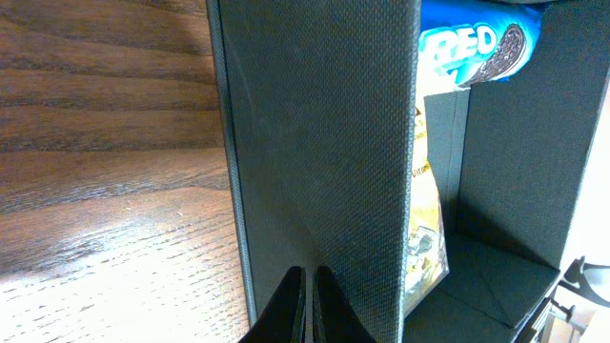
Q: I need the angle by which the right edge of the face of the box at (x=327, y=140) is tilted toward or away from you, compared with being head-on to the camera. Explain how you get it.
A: Normal (right, down, forward): x=-0.76, y=0.23, z=-0.61
Result: toward me by 46 degrees
